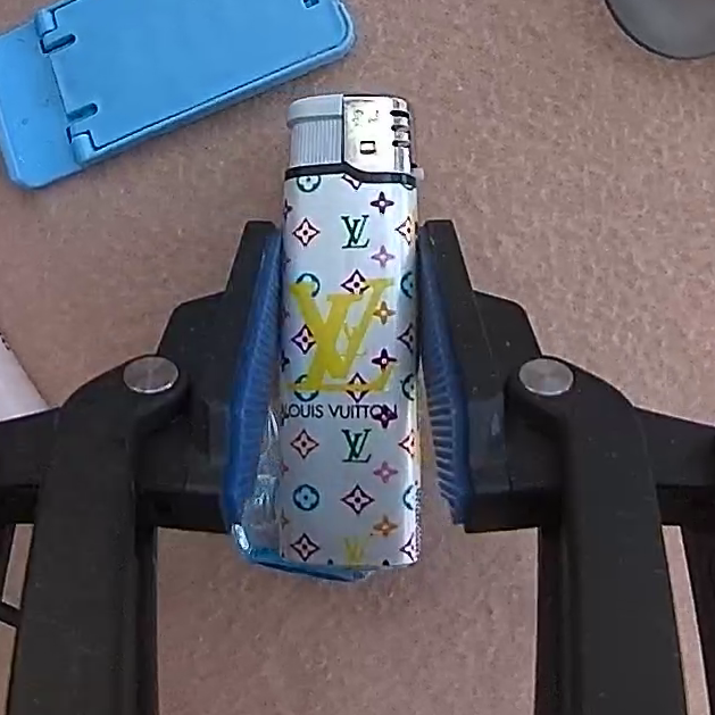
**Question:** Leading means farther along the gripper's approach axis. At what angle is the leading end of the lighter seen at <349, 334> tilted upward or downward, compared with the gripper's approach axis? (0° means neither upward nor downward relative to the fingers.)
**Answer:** 55 degrees up

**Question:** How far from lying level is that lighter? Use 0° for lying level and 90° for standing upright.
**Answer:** 3 degrees

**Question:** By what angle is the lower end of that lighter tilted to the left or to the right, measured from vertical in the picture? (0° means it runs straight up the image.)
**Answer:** 0 degrees

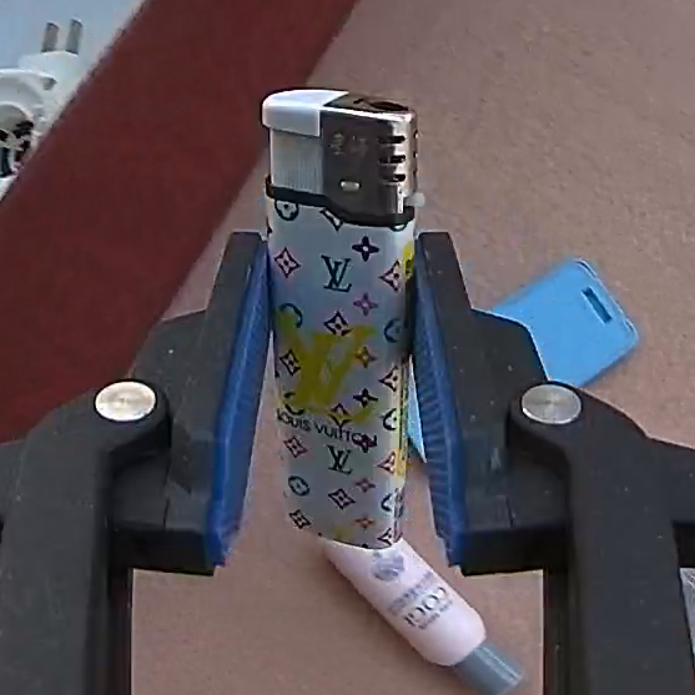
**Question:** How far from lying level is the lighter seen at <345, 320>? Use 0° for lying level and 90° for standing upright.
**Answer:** 38 degrees

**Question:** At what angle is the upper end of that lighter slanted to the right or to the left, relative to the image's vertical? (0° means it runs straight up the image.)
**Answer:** 1 degree right

